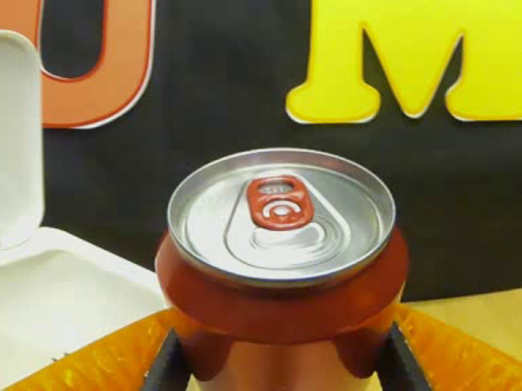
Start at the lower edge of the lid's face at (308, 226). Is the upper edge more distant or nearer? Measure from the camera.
More distant.
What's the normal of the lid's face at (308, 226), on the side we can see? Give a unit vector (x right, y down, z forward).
(-0.04, -0.75, -0.66)
